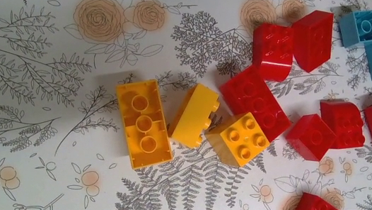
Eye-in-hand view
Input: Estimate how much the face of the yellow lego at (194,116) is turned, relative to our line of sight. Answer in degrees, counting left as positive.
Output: -15
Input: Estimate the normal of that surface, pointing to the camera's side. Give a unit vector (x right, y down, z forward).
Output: [0.23, -0.13, -0.96]
